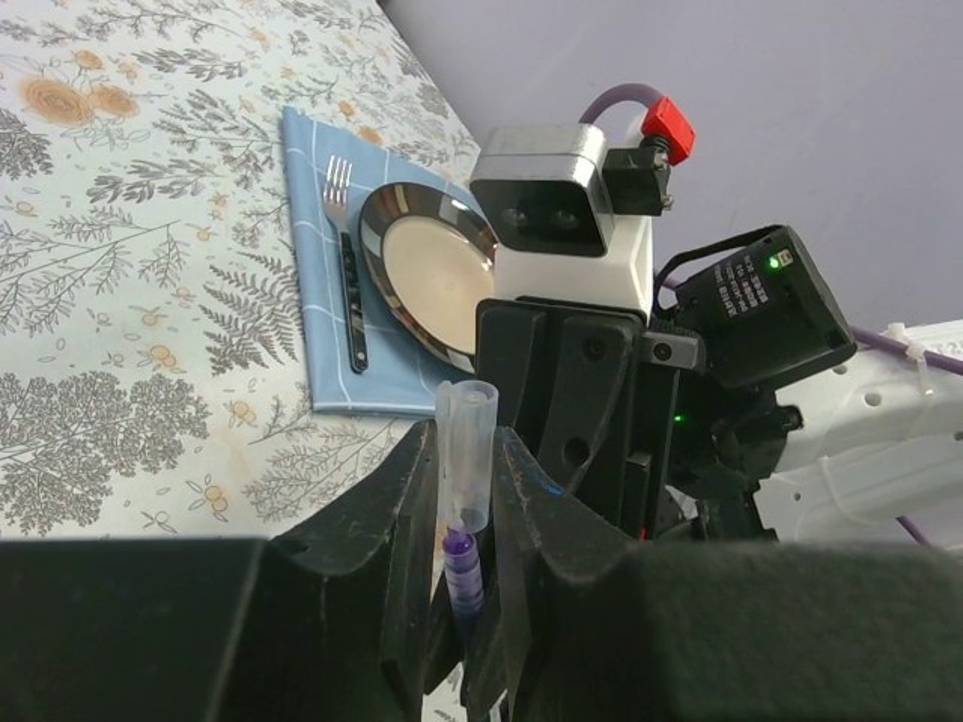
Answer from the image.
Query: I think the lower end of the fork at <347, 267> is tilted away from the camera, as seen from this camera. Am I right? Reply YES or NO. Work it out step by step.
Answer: Ends: lower <363, 372>; upper <330, 155>
Axis, upper to lower (right, down, forward): x=0.22, y=0.86, z=-0.45
Result: NO
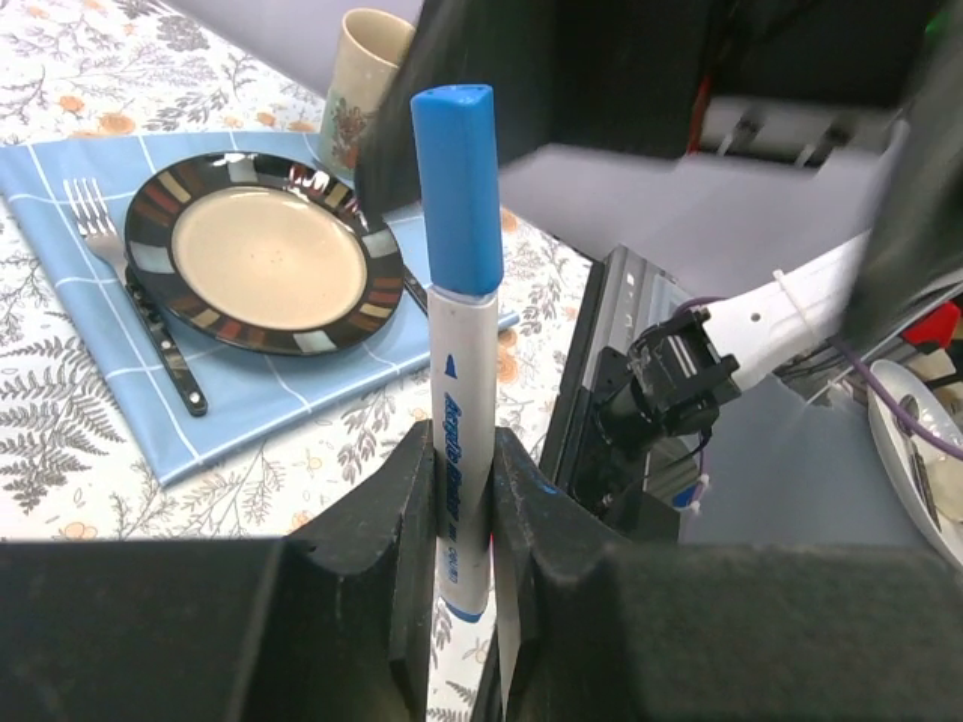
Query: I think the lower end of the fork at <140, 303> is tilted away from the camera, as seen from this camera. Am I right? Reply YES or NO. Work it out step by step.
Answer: Ends: lower <204, 414>; upper <69, 178>
Axis, upper to lower (right, down, forward): x=0.59, y=0.77, z=-0.26
Result: NO
